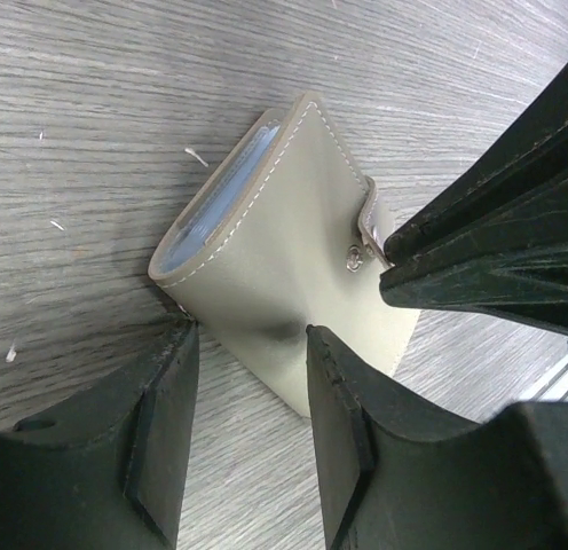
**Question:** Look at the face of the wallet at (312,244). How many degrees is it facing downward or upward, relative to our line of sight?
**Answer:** 9 deg downward

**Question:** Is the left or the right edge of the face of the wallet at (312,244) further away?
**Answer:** The right edge

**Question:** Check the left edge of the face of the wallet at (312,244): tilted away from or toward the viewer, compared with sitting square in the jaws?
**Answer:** Toward the viewer

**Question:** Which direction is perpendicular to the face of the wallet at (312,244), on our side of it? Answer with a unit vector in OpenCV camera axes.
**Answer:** x=0.71, y=0.14, z=-0.69

